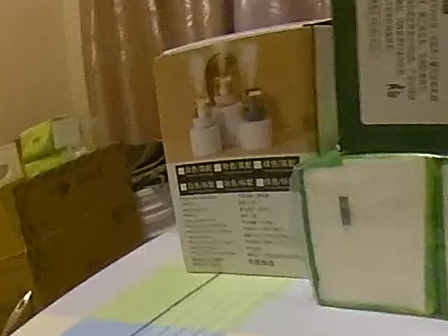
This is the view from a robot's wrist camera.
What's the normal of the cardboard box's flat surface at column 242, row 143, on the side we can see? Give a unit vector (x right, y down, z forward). (-0.60, 0.22, -0.77)
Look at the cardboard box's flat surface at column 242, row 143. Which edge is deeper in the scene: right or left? the left edge
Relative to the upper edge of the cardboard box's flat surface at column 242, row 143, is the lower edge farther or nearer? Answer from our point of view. farther
